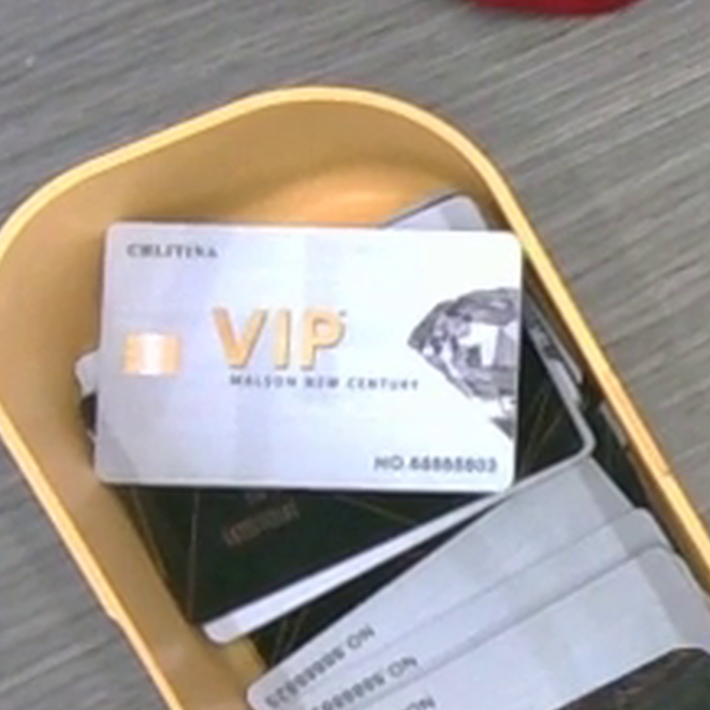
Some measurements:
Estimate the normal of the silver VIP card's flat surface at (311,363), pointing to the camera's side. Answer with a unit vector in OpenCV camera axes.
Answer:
x=-0.47, y=-0.13, z=-0.87
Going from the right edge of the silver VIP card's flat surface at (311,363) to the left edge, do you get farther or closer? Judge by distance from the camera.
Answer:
farther
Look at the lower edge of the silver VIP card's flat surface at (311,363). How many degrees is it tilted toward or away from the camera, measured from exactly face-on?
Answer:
toward the camera by 8°
